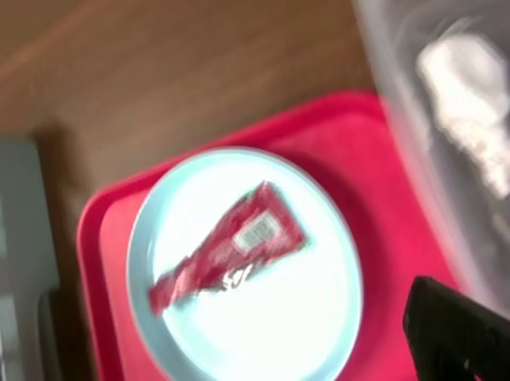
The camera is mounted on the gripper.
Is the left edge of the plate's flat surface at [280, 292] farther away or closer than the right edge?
Farther away.

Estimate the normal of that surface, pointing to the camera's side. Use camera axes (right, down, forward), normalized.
(-0.40, 0.02, -0.92)

